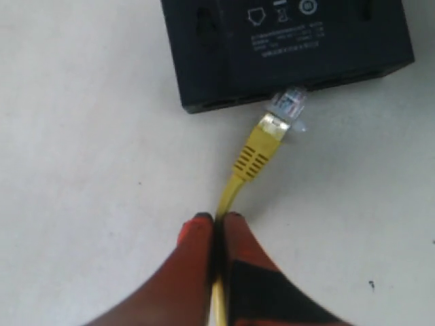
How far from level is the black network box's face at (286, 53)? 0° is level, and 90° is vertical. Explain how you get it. Normal (right, down, forward): (-0.04, 0.08, -1.00)
Up: (-0.02, 0.01, -1.00)
Result: 4°
